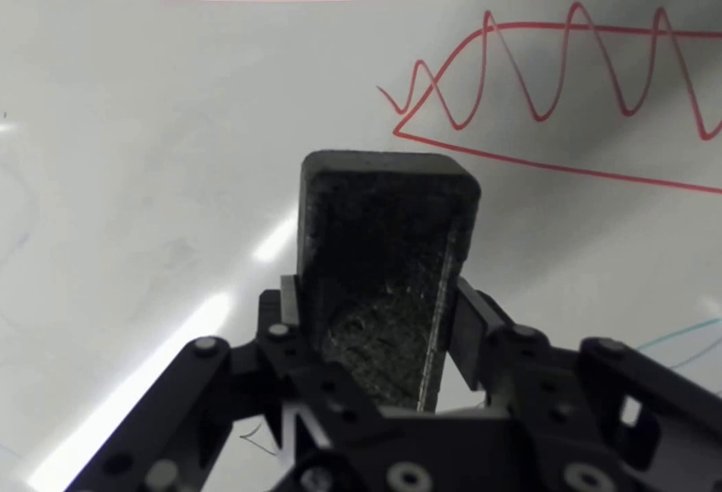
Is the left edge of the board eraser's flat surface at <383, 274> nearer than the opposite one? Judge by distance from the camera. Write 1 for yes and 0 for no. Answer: 1
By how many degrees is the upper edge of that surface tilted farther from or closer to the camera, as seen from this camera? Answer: 24° closer to the camera
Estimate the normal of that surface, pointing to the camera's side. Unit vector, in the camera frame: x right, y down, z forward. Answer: x=0.14, y=0.34, z=-0.93
